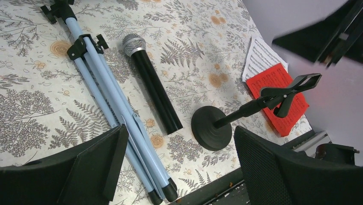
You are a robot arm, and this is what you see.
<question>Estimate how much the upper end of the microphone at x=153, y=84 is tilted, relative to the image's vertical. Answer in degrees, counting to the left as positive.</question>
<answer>25</answer>
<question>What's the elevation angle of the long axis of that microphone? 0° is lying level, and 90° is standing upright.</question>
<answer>4 deg</answer>
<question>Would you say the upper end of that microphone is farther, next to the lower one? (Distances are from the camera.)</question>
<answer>yep</answer>
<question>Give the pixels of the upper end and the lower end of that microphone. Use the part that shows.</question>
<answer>x=128, y=34 and x=175, y=131</answer>
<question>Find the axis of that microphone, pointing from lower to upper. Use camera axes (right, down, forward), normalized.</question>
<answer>x=-0.44, y=-0.89, z=0.12</answer>
